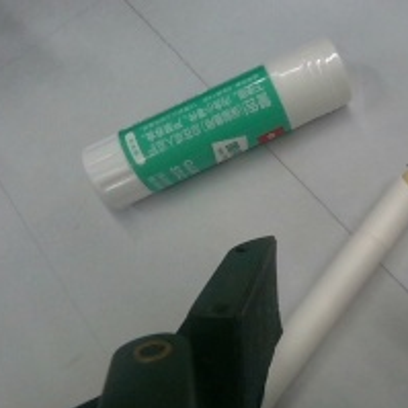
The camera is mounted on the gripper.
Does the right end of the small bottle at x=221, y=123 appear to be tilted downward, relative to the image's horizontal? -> no
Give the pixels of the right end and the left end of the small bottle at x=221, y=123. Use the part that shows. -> x=342, y=66 and x=93, y=184
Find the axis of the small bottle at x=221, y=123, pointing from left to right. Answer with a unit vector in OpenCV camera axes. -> [0.88, -0.45, -0.18]
